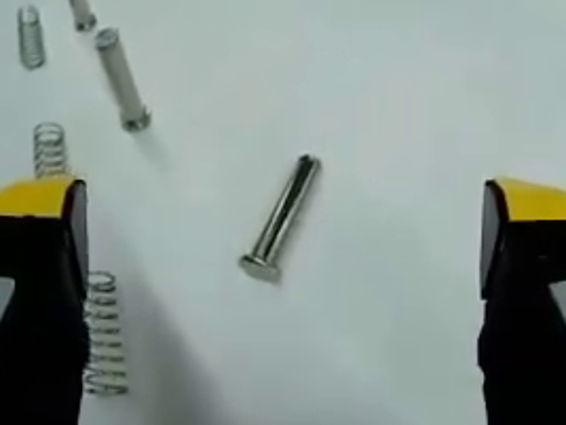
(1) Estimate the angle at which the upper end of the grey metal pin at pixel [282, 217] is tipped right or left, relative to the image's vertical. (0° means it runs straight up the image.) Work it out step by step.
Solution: Ends: upper [310, 155]; lower [253, 278]
Result: Right by 25 deg.
